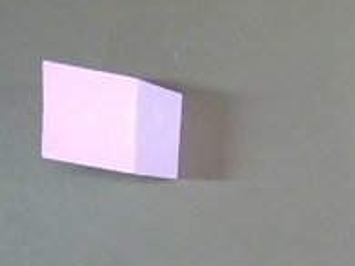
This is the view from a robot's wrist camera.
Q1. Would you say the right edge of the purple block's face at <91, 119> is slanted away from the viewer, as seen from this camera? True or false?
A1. false

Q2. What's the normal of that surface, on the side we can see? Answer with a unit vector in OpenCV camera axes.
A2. x=-0.42, y=-0.04, z=-0.90

